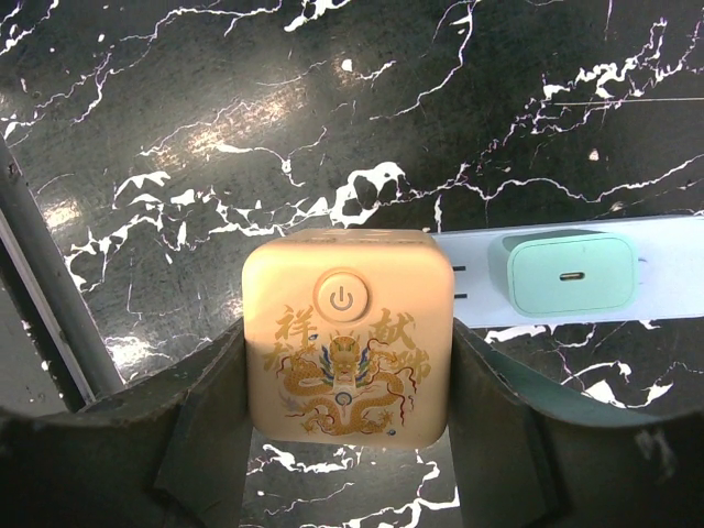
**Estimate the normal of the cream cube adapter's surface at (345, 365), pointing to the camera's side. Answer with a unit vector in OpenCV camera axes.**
[-0.11, 0.12, -0.99]

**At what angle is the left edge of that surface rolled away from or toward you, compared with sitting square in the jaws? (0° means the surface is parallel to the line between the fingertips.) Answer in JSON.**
{"direction": "away", "degrees": 6}

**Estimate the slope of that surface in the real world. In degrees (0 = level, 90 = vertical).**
3 deg

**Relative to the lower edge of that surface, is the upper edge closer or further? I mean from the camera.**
closer

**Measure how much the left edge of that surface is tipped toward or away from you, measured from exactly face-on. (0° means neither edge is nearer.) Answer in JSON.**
{"direction": "away", "degrees": 8}

